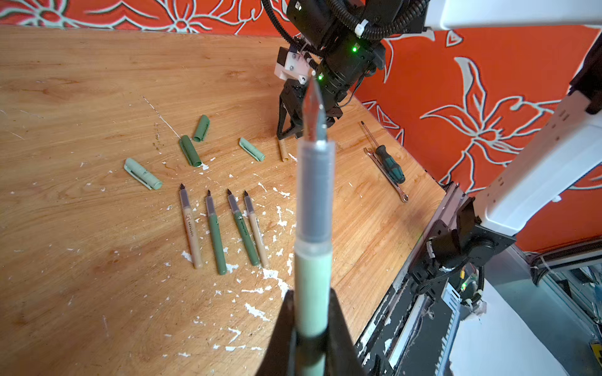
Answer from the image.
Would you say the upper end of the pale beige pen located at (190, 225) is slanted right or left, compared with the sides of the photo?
Left
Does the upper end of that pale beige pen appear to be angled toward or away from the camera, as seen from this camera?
Away
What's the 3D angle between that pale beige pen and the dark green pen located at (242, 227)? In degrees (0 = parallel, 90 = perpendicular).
4 degrees
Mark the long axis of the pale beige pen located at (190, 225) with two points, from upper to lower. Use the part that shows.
(181, 184) and (199, 268)
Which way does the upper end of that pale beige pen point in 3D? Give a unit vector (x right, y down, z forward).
x=-0.41, y=-0.83, z=0.38
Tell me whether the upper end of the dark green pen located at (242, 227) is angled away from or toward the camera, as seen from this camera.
Away
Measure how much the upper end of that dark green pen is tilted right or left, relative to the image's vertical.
21 degrees left
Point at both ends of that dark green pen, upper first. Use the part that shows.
(227, 189) and (256, 265)
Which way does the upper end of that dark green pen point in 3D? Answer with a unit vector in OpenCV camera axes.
x=-0.46, y=-0.82, z=0.34
